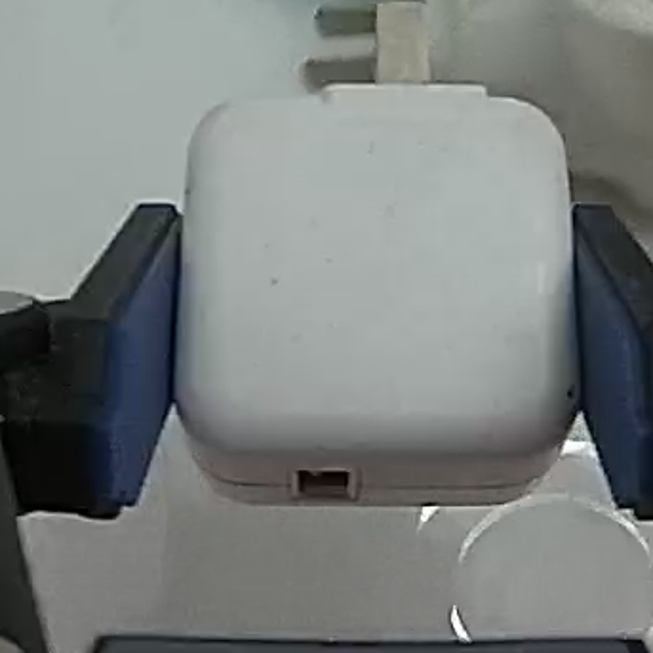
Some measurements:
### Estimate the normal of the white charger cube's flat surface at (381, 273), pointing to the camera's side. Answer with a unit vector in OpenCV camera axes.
x=-0.04, y=-0.30, z=-0.95

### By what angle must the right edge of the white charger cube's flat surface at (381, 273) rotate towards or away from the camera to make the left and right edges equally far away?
Turn it 1° away from the camera.

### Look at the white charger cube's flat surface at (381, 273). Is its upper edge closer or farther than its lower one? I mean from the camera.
Farther.

